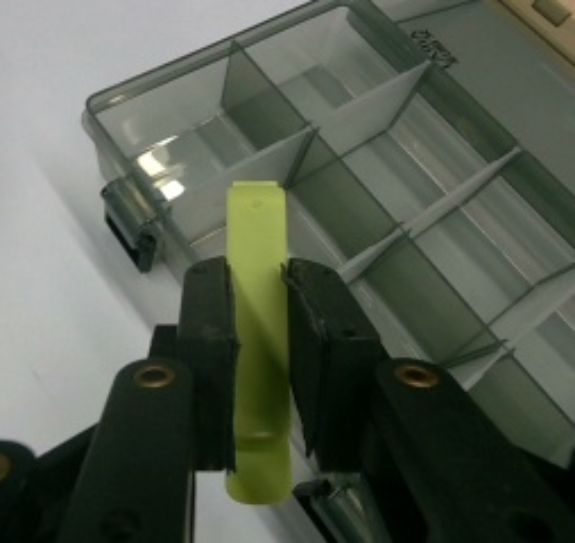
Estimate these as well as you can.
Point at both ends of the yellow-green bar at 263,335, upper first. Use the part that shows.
258,181 and 268,503
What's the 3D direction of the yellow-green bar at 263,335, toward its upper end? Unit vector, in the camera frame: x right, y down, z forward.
x=-0.04, y=-0.96, z=0.27
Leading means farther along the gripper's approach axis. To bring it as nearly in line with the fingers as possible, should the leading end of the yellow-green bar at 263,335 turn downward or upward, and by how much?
Turn it downward by 56 degrees
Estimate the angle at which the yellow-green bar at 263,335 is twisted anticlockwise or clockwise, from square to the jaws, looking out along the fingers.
Anticlockwise by 1 degree
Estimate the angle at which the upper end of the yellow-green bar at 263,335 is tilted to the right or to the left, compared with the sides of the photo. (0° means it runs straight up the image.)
To the left by 2 degrees
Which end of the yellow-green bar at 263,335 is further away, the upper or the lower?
The upper end
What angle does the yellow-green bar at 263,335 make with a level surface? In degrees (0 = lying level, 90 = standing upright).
7 degrees
